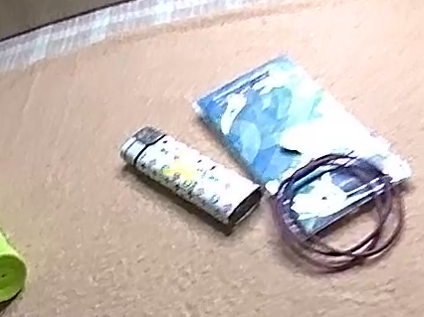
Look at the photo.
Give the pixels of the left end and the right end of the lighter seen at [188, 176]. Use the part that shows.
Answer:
[124, 139] and [251, 214]
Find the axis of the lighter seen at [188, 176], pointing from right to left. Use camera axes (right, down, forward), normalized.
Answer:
x=-0.68, y=-0.38, z=0.63
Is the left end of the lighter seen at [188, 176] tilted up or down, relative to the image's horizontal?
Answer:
Up.
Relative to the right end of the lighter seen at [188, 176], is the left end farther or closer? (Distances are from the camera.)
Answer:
Farther.
